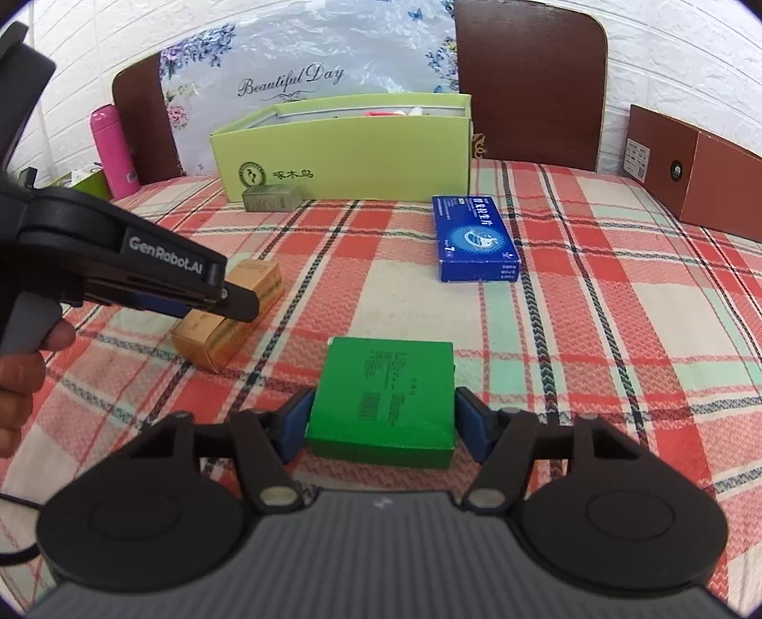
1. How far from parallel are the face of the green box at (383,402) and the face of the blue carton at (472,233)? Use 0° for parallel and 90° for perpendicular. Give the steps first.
Normal (right, down, forward): [-0.08, -0.76, -0.65]
Other normal: [-0.07, -0.75, -0.66]
Result: 1 degree
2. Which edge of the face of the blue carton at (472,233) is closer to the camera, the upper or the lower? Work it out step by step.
Normal (right, down, forward): [-0.07, -0.75, -0.66]
Result: Lower
